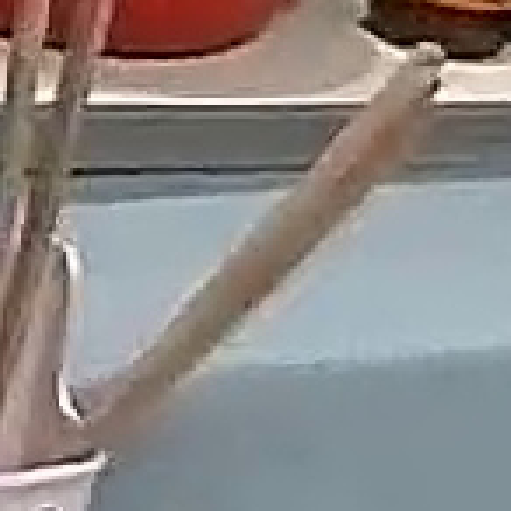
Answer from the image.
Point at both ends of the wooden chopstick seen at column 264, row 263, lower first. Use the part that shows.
column 76, row 457 and column 445, row 63
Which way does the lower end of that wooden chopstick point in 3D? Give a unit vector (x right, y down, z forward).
(-0.65, 0.67, 0.34)
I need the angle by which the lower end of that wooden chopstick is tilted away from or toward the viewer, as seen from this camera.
20 degrees away.
